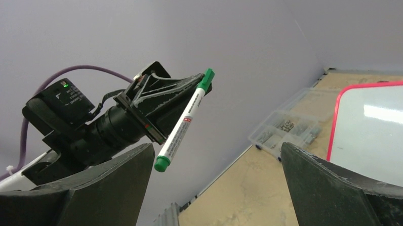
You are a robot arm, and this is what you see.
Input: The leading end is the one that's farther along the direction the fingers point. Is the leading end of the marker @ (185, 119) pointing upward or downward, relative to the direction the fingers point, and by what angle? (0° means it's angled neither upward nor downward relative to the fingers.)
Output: 8 degrees down
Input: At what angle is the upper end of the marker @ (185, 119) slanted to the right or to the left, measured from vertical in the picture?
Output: 28 degrees right
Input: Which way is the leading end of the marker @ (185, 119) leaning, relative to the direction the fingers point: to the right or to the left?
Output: right
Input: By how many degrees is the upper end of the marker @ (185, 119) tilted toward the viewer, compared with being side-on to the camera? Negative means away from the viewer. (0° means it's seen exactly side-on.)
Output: -47
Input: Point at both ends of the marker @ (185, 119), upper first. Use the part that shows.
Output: (212, 69) and (158, 171)
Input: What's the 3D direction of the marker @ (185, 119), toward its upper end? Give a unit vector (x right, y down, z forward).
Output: [0.29, -0.62, 0.73]
